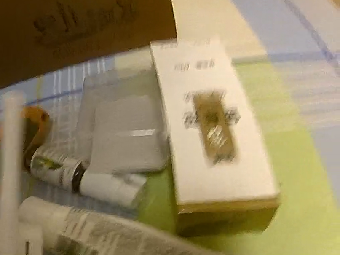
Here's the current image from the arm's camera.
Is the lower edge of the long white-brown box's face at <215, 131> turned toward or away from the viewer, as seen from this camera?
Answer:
toward the viewer
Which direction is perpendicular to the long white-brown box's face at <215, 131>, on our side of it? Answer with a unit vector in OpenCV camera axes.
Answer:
x=-0.07, y=-0.61, z=-0.79
